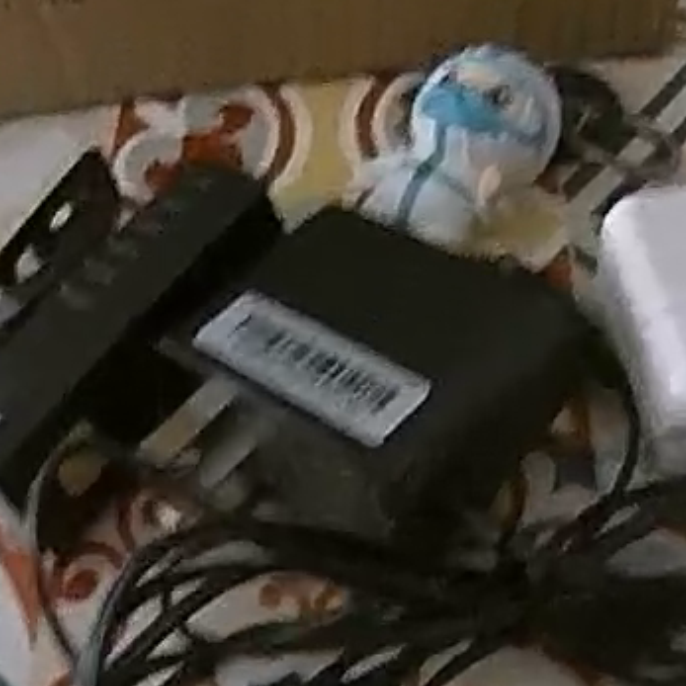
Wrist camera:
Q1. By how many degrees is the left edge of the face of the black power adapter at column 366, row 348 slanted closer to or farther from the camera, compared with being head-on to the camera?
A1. Farther from the camera by 10 deg

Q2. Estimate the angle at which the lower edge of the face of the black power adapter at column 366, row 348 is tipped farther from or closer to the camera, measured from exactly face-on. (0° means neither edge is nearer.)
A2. Closer to the camera by 44 deg

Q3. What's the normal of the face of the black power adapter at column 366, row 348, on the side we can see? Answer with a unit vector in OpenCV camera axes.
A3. [-0.14, -0.70, -0.70]

